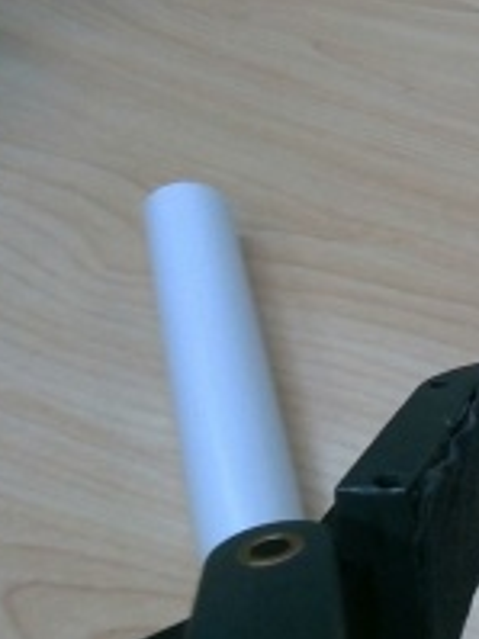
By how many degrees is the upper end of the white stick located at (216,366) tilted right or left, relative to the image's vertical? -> left by 12 degrees
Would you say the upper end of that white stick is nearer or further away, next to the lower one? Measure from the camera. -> further away
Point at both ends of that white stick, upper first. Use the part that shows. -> (176,184) and (254,541)
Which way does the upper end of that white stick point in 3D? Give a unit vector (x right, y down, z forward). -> [-0.15, -0.76, 0.63]
